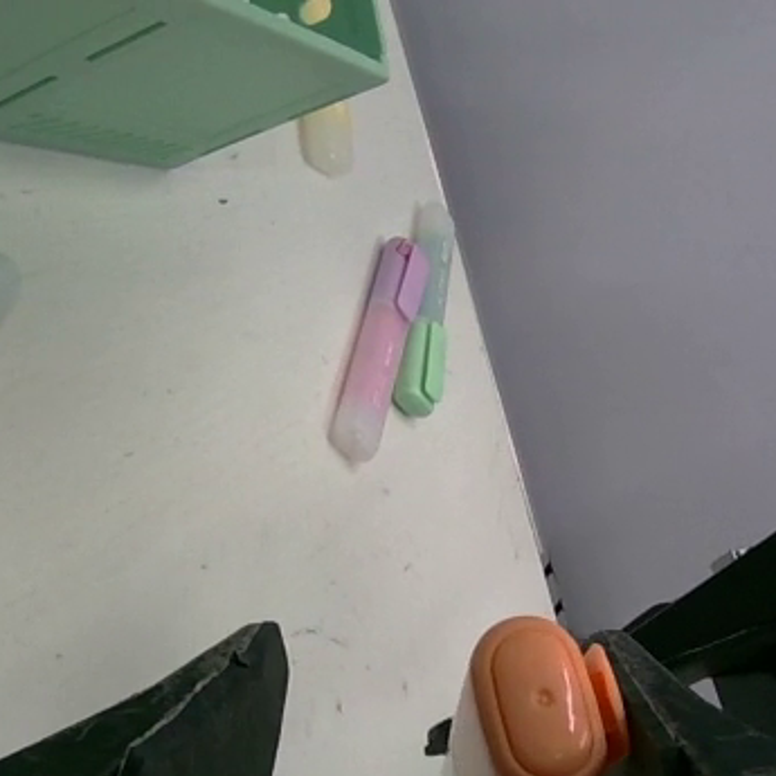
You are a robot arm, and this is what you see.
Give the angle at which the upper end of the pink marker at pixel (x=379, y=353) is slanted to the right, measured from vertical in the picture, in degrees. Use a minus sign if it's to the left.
17
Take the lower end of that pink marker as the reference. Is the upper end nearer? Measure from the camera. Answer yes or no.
No.
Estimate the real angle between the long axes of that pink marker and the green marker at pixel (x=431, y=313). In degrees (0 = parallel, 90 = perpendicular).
7°.
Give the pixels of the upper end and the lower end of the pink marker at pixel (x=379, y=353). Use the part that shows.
(x=413, y=241) and (x=347, y=460)
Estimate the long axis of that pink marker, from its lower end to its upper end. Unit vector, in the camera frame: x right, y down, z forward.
x=0.23, y=-0.78, z=0.59
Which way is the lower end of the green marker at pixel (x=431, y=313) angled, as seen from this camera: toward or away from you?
Toward me.
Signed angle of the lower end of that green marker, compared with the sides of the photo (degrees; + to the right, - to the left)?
-7
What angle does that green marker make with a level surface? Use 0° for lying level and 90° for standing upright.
2°.
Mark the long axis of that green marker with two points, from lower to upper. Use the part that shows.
(x=418, y=417) and (x=444, y=204)
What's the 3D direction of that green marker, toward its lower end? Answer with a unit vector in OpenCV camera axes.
x=-0.12, y=0.81, z=-0.57
